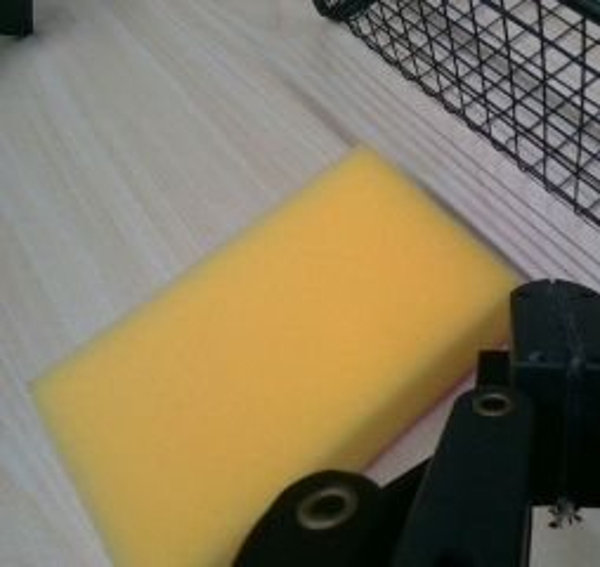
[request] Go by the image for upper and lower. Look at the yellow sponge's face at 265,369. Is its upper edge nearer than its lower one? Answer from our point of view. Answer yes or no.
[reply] no
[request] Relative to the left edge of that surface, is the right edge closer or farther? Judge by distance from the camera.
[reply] closer
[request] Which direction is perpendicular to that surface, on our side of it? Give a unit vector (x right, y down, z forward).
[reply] [-0.42, -0.43, -0.80]
